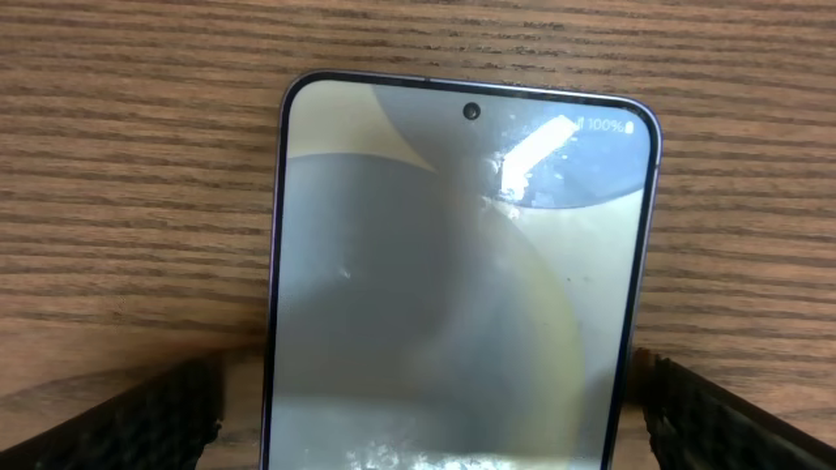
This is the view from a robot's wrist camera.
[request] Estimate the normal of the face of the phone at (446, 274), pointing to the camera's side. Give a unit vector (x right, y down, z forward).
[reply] x=-0.02, y=0.12, z=-0.99
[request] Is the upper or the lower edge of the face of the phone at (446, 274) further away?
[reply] The lower edge.
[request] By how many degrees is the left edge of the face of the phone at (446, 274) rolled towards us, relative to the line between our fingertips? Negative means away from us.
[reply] -1
